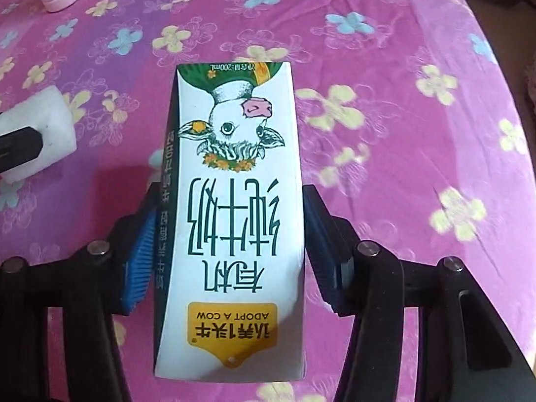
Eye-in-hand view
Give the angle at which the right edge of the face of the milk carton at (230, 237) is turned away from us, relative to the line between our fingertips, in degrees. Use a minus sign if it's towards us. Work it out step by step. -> Normal (right, down, forward): [0.10, -0.23, -0.97]
Line between the fingertips: [0.99, -0.02, 0.13]
Result: -1
